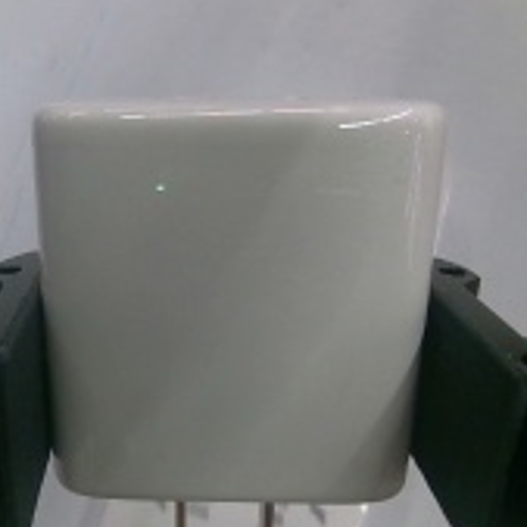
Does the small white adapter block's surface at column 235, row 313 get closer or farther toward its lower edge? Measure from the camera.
farther
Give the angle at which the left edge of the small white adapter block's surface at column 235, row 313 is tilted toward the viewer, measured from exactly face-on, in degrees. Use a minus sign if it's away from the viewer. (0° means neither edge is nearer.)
3
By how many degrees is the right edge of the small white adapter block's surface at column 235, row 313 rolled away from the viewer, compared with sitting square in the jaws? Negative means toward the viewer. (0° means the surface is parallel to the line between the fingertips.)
-3
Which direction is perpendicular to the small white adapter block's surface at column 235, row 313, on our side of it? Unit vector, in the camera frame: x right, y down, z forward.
(0.09, 0.26, -0.96)
